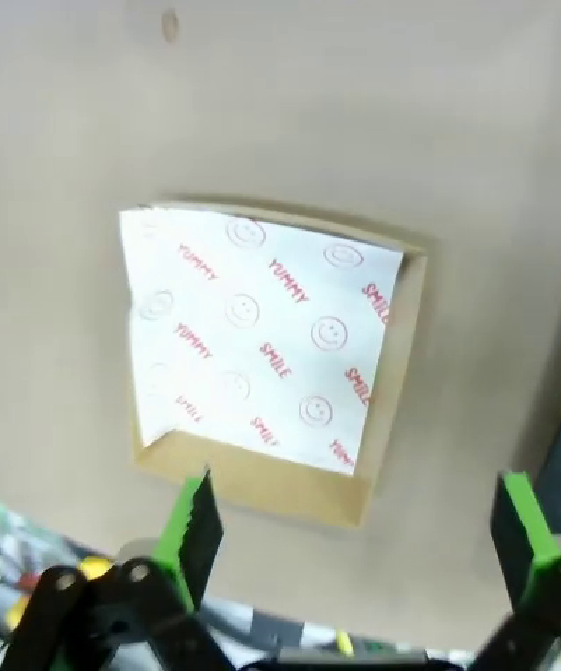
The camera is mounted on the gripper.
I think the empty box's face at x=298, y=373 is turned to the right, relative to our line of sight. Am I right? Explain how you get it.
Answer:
Normal (right, down, forward): (-0.26, 0.32, -0.91)
Result: No.
